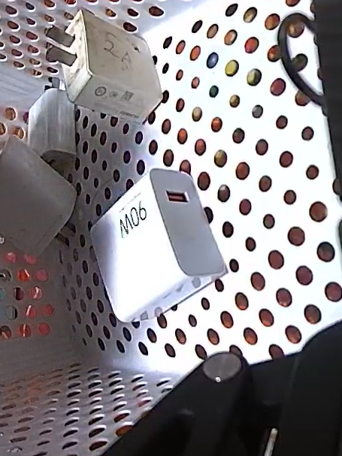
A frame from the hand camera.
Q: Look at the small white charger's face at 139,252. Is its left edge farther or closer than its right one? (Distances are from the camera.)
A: farther
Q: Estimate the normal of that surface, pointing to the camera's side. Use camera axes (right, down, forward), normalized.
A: x=-0.73, y=0.04, z=-0.68
